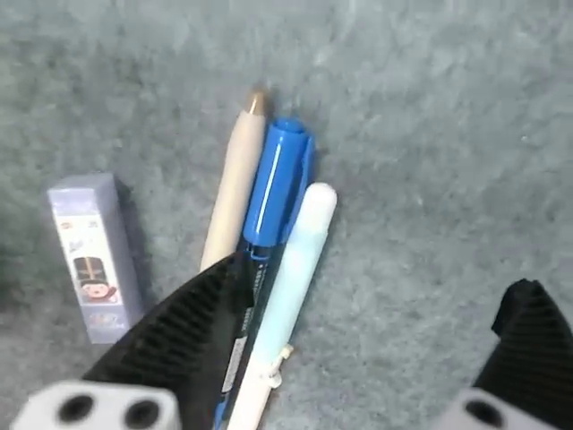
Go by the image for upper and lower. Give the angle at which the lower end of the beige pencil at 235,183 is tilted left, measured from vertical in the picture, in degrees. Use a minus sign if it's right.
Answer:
15
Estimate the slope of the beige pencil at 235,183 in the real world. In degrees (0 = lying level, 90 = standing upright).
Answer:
5°
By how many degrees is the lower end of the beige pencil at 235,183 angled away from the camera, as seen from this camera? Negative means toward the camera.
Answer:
16
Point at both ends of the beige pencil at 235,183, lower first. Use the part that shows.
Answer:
211,273 and 260,90
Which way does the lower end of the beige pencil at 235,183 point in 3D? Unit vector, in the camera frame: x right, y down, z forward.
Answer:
x=-0.28, y=0.91, z=0.30
